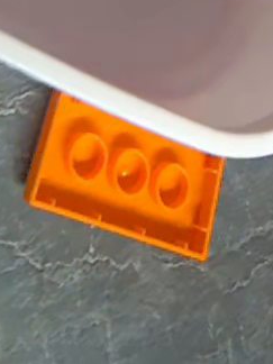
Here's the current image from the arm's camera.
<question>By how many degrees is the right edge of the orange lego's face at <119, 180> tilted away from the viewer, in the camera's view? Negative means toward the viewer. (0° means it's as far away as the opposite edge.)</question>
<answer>25</answer>
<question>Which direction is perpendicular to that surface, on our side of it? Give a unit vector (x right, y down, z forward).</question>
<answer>x=0.44, y=0.07, z=-0.90</answer>
